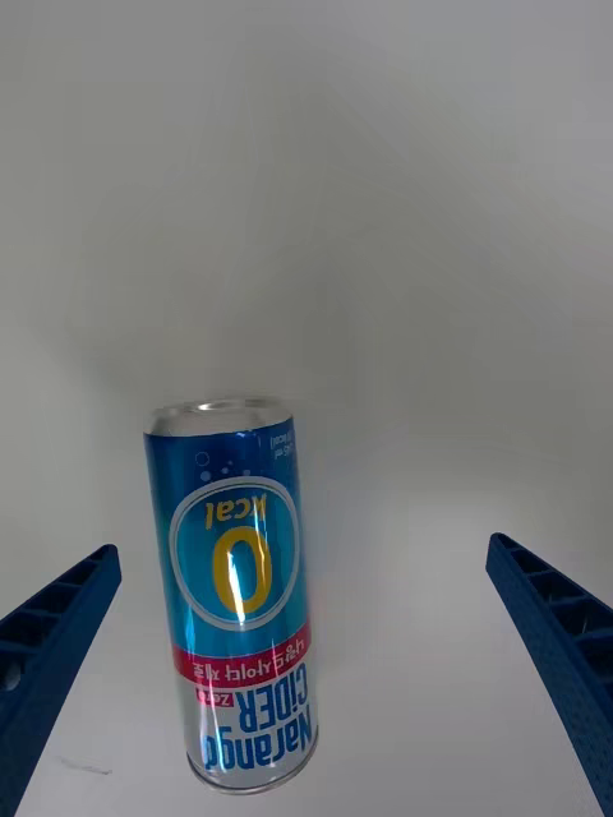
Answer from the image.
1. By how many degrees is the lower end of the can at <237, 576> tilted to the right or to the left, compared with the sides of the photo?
3 degrees right
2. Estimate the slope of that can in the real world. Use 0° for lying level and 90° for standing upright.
1 degree
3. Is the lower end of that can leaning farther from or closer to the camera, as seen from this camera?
farther
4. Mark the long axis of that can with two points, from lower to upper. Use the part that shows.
<250, 792> and <226, 399>
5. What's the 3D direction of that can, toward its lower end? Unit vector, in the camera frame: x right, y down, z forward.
x=0.04, y=0.99, z=0.12
